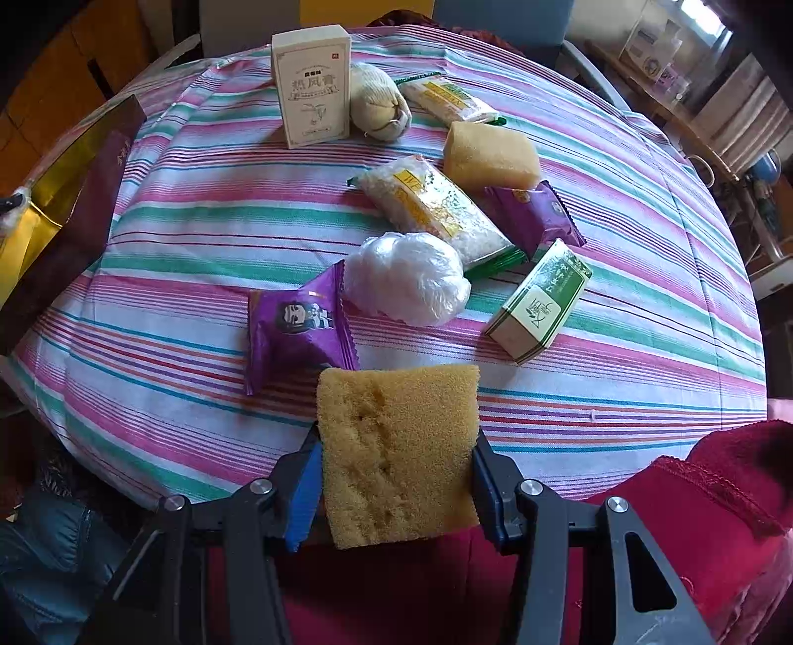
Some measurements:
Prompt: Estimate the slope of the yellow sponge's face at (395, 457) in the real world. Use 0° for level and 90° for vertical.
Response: 5 degrees

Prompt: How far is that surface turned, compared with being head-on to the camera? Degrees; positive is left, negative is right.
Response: 1

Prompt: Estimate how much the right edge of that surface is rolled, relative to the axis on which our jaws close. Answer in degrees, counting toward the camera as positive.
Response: 1

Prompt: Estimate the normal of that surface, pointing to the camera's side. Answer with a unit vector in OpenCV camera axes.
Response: x=-0.01, y=-0.31, z=-0.95

